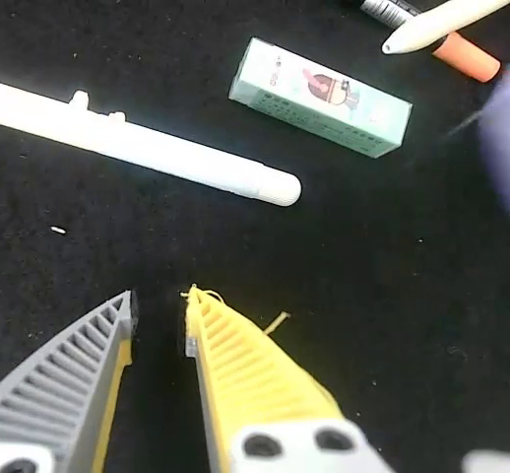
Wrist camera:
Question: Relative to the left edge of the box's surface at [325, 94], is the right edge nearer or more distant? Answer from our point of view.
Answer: more distant

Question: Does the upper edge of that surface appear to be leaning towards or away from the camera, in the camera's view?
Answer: away

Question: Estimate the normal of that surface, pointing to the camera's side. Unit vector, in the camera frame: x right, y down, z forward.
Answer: [0.28, -0.11, -0.95]

